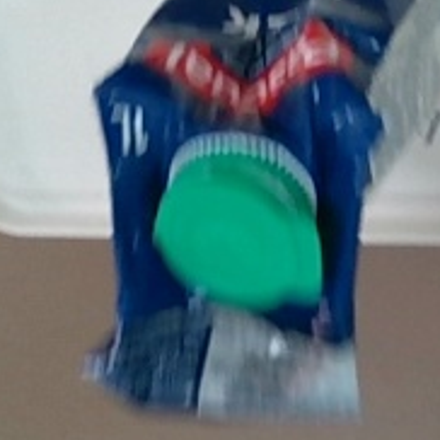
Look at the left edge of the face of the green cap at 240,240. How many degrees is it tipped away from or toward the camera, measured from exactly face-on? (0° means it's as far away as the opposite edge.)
19° away from the camera
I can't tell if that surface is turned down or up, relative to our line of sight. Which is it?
down
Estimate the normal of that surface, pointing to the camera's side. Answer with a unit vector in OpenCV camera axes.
(-0.31, 0.44, -0.84)
